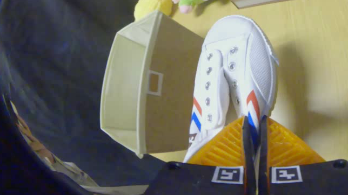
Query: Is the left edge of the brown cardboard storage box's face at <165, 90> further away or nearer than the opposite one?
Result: Nearer.
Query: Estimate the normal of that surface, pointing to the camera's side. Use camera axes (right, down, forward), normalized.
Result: x=0.64, y=0.02, z=-0.77
